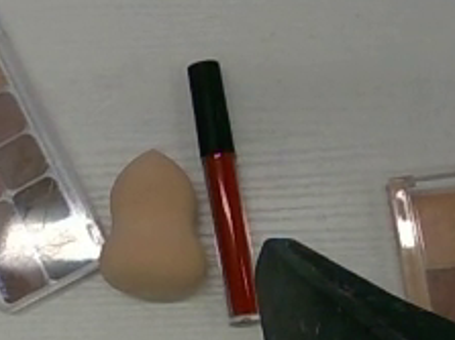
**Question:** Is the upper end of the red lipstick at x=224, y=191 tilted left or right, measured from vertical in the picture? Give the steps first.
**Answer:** Ends: upper x=202, y=61; lower x=245, y=323
Result: left

